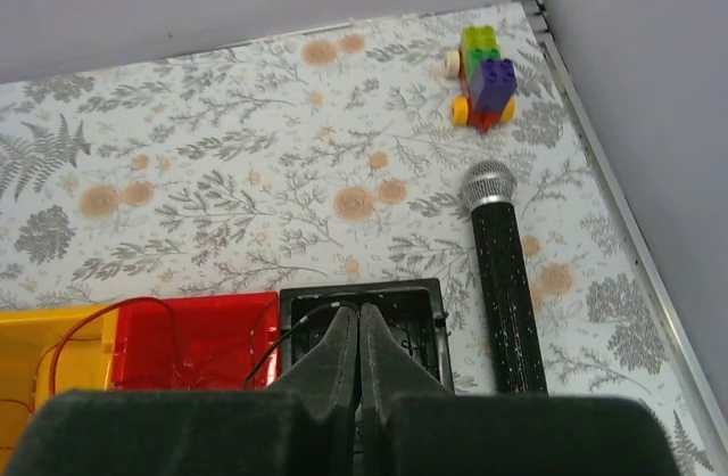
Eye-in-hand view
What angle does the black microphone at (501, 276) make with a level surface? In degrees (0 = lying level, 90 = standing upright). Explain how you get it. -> Ends: upper (482, 162); lower (521, 394)
Axis, lower to upper (right, down, forward): (-0.07, -0.94, 0.35)
Up: (-0.03, -0.40, -0.91)
Result: 4°.
